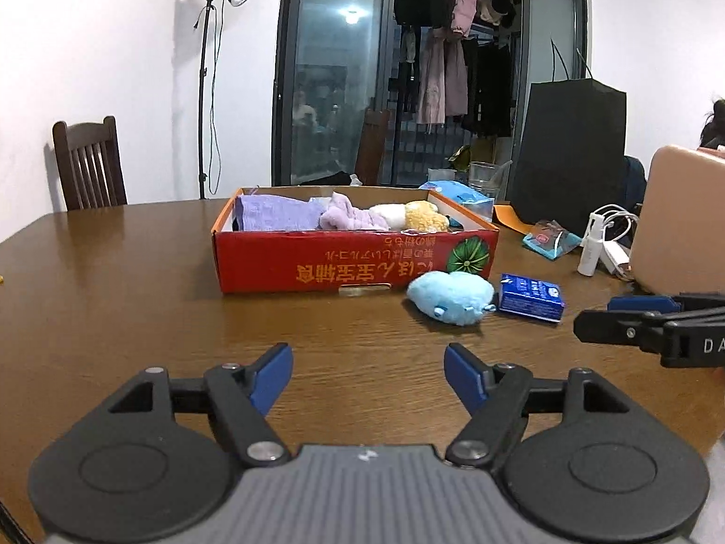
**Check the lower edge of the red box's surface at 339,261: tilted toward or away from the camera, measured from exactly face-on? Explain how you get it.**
Normal (right, down, forward): [0.21, 0.48, -0.85]
Result: away from the camera

